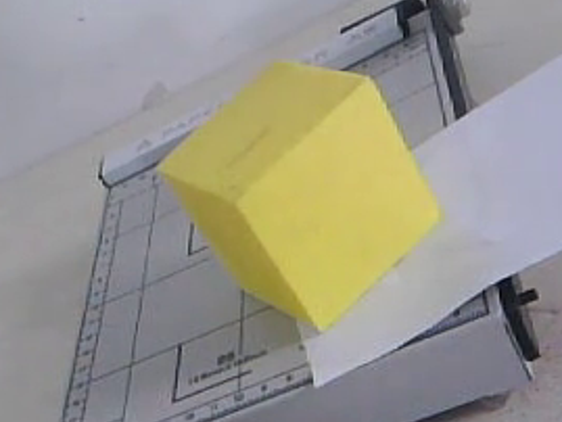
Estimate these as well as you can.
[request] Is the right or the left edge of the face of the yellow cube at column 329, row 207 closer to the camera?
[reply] left
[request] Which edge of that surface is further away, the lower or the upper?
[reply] lower
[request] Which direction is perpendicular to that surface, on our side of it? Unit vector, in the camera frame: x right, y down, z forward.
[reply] [0.50, 0.15, -0.85]
